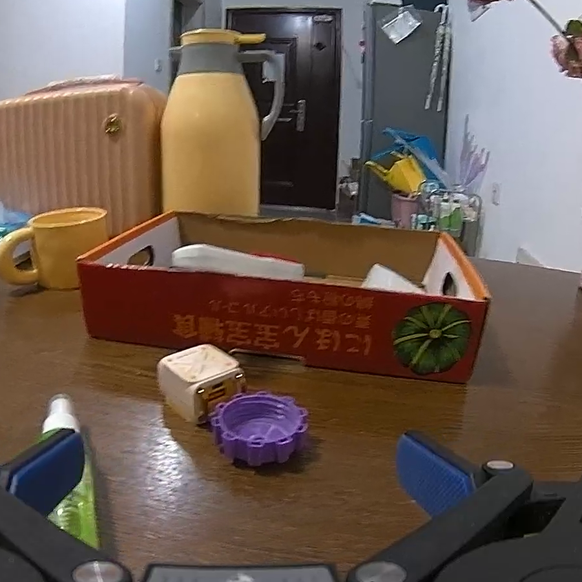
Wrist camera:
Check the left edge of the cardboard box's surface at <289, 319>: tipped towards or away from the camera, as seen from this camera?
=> away from the camera
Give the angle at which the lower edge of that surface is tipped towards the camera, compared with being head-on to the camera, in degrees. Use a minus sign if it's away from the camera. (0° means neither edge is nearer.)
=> -26
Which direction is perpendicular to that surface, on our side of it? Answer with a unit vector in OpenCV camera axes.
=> x=-0.15, y=0.38, z=-0.91
